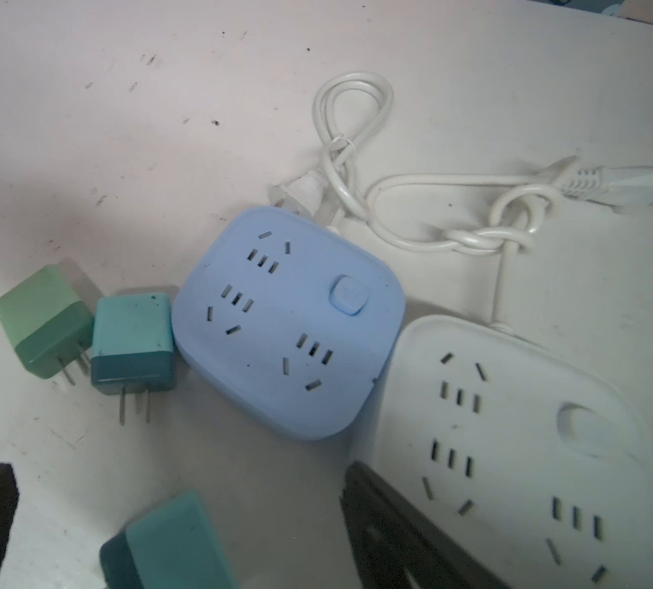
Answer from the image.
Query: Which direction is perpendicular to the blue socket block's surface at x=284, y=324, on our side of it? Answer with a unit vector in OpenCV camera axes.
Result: [0.30, -0.42, -0.86]
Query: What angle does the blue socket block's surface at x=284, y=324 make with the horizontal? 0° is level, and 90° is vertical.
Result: 0 degrees.
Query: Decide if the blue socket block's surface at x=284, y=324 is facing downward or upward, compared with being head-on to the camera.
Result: Up.
